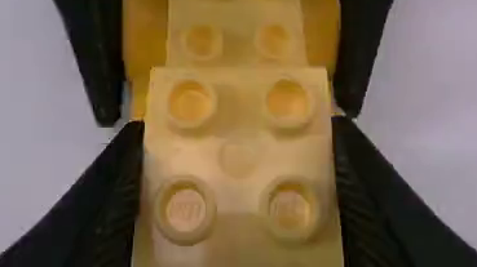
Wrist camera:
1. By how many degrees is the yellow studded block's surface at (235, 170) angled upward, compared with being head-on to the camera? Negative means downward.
7
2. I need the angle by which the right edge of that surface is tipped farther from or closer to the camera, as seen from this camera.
1° farther
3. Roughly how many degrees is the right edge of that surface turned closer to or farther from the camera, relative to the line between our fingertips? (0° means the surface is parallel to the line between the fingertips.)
3° farther
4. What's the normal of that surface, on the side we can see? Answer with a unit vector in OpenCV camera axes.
(0.03, -0.19, -0.98)
